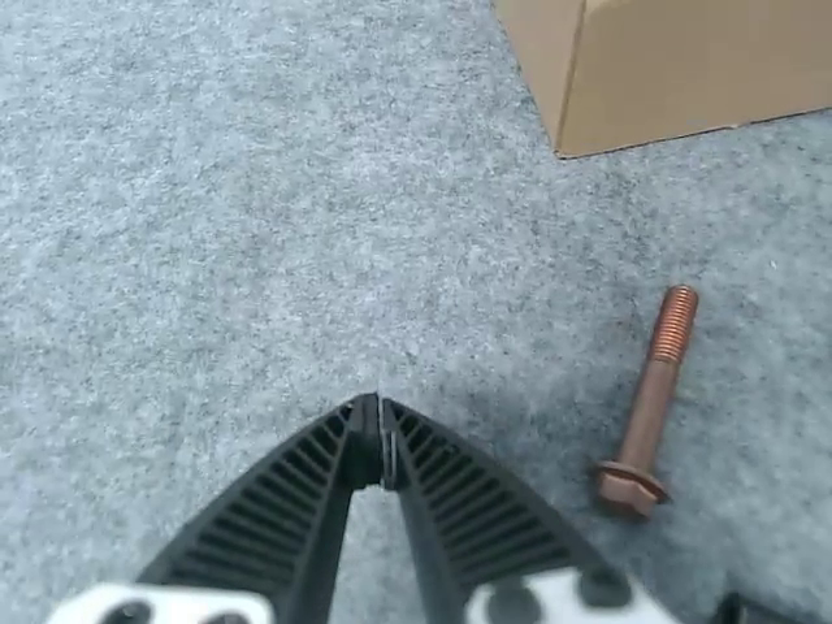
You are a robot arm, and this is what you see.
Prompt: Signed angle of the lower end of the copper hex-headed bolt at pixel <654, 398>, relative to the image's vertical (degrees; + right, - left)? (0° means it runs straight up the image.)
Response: -16

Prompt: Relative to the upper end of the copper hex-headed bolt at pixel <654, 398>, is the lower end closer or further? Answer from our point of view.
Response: Closer.

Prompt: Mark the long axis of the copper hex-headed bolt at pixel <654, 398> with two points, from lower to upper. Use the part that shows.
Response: <622, 512> and <686, 286>

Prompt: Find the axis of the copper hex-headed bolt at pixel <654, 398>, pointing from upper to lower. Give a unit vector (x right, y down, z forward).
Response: x=-0.43, y=0.77, z=-0.47

